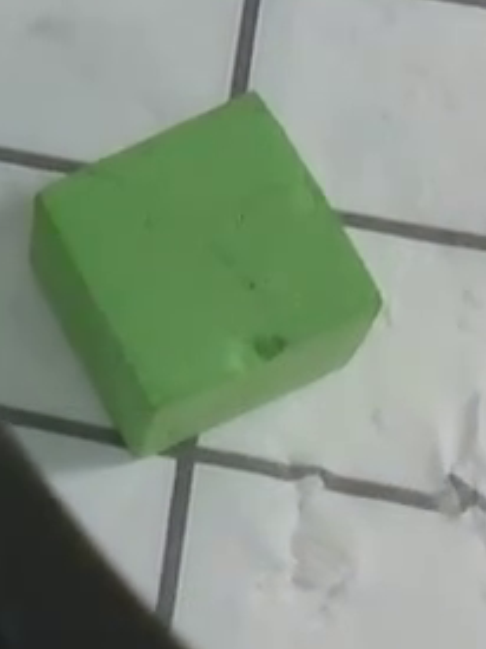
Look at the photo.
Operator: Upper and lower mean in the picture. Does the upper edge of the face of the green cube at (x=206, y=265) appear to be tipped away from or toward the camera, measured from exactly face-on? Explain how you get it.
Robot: Normal (right, down, forward): (0.11, -0.26, -0.96)
Result: away
